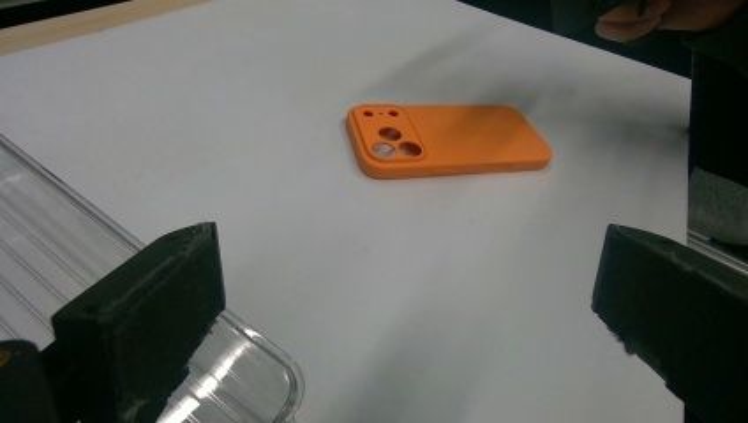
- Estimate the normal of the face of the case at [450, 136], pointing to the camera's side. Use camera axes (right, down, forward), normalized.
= x=0.17, y=-0.67, z=-0.72
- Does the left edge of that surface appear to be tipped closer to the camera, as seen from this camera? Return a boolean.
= True
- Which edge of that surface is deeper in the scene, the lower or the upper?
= The upper edge.
